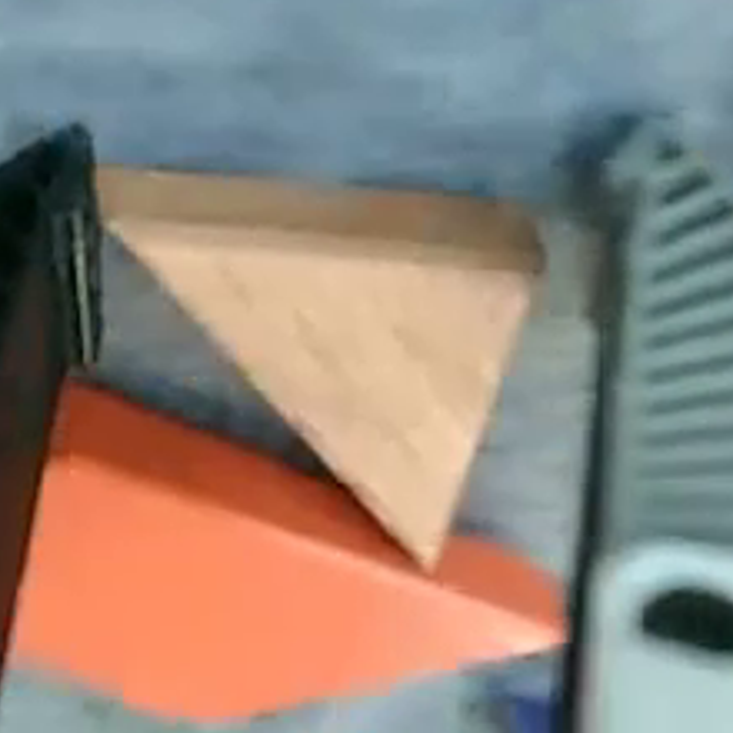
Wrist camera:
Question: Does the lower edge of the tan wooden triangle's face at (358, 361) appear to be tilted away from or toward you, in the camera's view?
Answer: Away from me.

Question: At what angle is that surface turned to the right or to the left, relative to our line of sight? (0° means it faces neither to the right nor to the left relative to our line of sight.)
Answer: To the right by 2°.

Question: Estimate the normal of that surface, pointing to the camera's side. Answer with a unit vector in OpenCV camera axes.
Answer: x=0.02, y=0.65, z=-0.76

